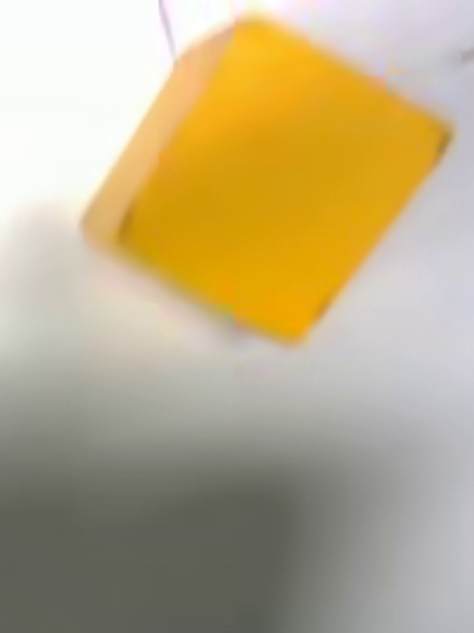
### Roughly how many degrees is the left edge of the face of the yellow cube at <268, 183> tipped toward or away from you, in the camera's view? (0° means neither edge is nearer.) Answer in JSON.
{"direction": "toward", "degrees": 20}

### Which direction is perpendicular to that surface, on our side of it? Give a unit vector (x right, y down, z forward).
[0.32, 0.14, -0.94]

